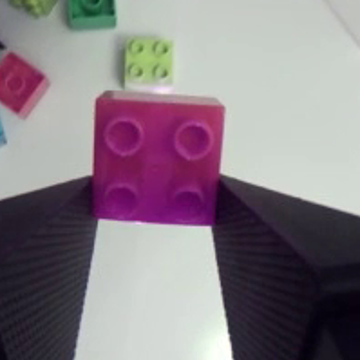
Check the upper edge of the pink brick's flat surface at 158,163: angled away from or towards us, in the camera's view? Towards
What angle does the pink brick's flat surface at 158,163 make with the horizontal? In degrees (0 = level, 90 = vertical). 19°
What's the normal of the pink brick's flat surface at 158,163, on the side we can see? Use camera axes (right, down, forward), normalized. (0.03, 0.30, -0.95)
